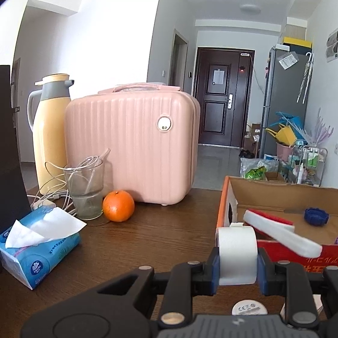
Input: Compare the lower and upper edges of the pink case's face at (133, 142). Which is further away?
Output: lower
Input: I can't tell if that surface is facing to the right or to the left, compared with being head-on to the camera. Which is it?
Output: left
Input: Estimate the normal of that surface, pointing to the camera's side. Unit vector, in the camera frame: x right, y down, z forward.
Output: x=-0.25, y=0.30, z=-0.92
